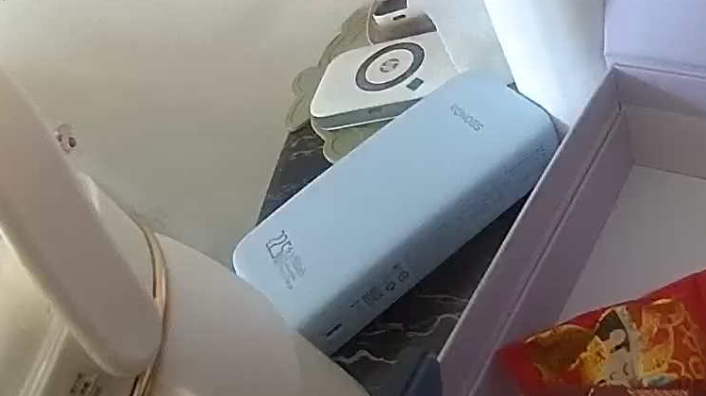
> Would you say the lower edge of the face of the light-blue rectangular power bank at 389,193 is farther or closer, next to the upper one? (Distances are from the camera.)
closer
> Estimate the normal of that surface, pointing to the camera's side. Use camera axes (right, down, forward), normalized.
[-0.44, -0.60, -0.67]
